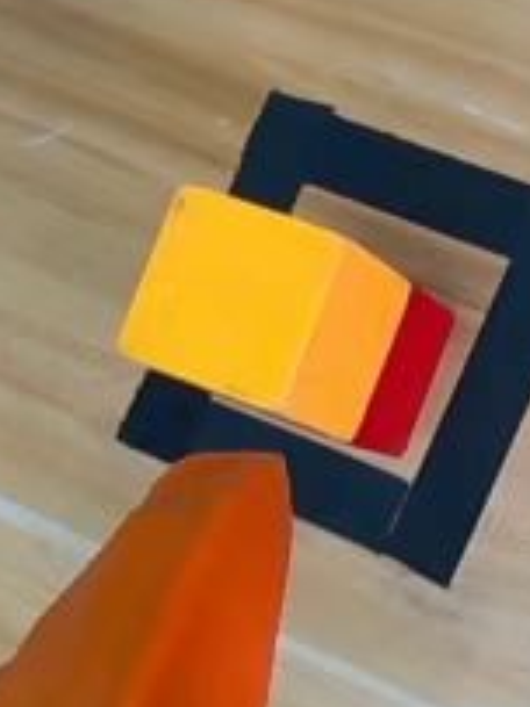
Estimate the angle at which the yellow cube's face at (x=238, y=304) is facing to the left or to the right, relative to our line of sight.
27 degrees to the left
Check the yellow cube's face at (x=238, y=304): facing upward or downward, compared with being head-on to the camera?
upward
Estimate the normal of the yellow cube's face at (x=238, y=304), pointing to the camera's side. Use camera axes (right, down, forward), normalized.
x=-0.43, y=-0.19, z=-0.88
